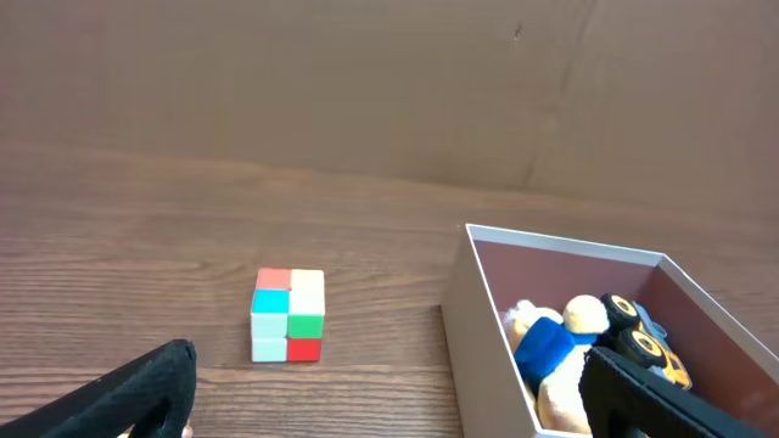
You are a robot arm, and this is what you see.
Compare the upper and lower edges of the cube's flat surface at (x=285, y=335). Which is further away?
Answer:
Lower.
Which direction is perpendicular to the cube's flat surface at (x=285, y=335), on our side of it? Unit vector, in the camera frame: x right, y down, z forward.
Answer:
x=0.16, y=0.52, z=-0.84
